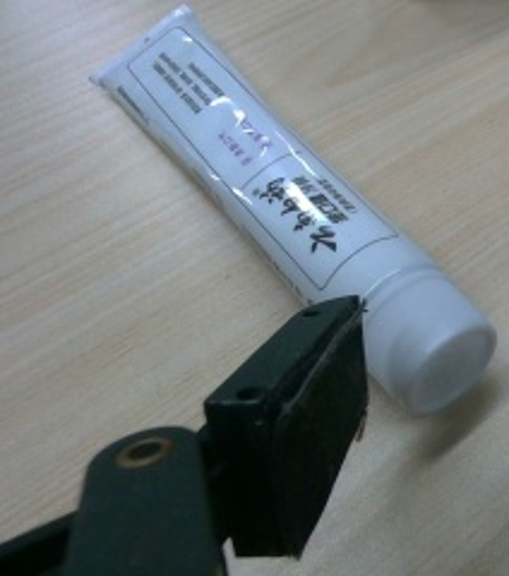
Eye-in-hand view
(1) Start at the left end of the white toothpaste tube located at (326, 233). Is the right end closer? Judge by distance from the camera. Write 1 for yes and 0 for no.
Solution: 1
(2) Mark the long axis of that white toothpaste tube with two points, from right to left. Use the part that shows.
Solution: (477, 381) and (132, 41)
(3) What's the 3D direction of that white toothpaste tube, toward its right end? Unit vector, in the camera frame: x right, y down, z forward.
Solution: x=0.42, y=0.57, z=-0.71
